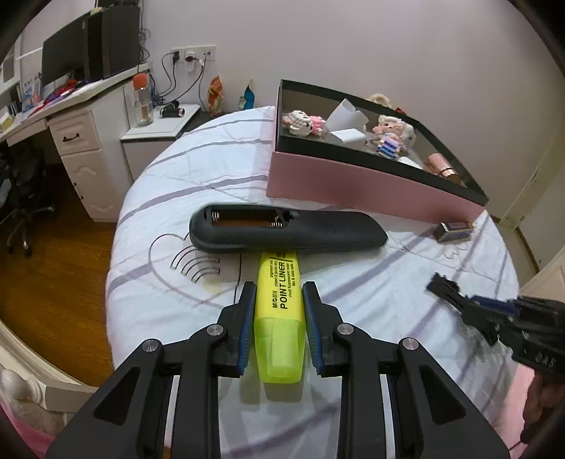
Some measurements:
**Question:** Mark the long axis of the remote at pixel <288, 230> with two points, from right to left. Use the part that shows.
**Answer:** <387, 236> and <189, 224>

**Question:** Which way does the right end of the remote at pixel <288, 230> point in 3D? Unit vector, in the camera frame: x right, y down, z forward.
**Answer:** x=0.96, y=0.06, z=0.29

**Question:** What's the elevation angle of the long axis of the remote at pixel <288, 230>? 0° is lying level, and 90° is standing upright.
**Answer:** 5 deg.

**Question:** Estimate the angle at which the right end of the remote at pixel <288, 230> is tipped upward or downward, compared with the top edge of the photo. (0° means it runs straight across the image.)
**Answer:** Downward by 4 deg.

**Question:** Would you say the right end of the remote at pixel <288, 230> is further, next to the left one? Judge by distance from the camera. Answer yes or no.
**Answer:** Yes.

